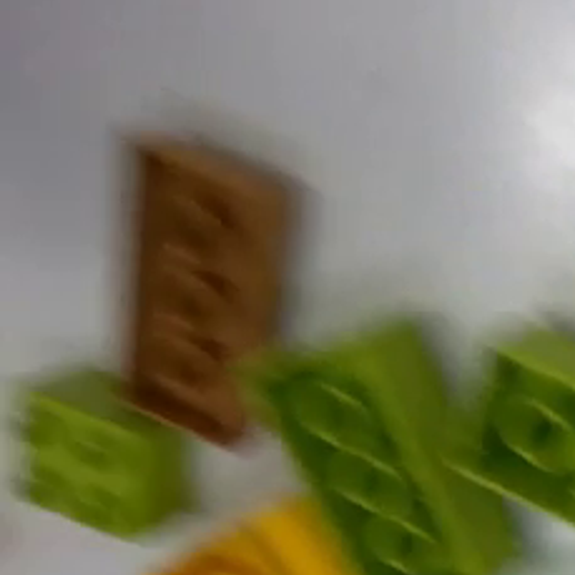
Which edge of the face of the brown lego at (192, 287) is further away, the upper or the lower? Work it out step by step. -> Normal (right, down, forward): (-0.59, 0.21, -0.78)
Result: Lower.
